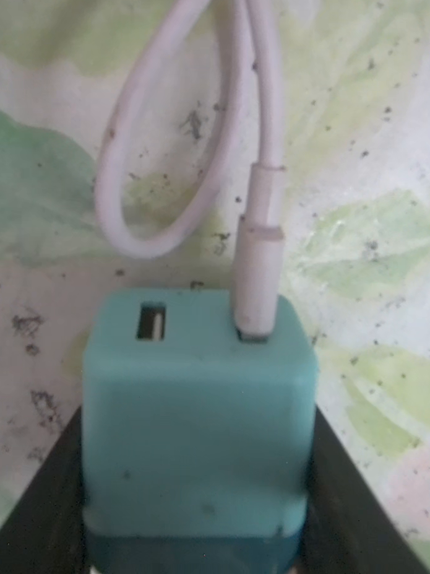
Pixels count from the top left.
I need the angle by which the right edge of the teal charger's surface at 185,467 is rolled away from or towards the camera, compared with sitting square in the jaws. 1 degree away from the camera
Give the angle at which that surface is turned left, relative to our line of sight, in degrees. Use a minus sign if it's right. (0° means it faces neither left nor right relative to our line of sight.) -1
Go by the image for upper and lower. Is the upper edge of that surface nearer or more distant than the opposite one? nearer
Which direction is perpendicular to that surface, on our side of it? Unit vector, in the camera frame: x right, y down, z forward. (0.07, 0.39, -0.92)
